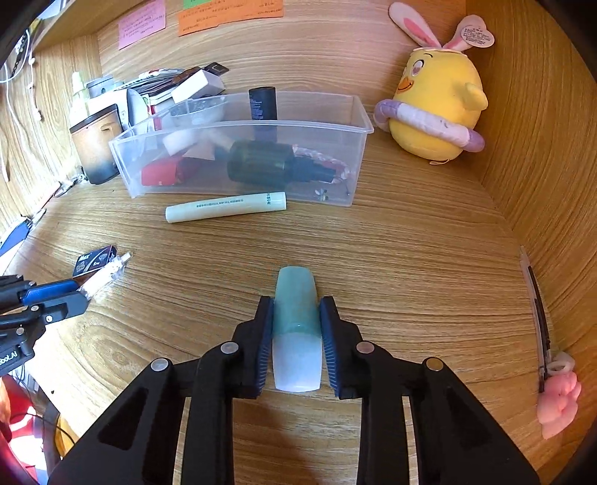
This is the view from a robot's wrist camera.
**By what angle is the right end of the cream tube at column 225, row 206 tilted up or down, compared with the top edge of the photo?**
up by 7°

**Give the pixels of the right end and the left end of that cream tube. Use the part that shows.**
column 286, row 200 and column 165, row 215

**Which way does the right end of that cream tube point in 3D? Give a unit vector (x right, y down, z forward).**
x=0.99, y=-0.10, z=0.10

